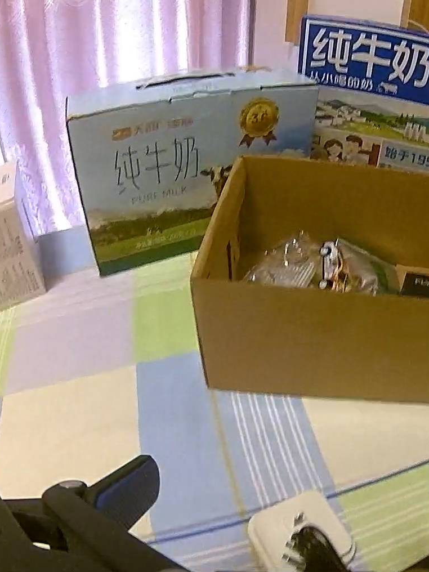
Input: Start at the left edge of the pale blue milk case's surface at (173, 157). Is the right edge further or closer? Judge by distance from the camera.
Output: Further
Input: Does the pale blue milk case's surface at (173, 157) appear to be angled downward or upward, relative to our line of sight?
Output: Downward
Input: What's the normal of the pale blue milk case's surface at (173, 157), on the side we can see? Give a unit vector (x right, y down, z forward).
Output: [0.33, 0.61, -0.73]
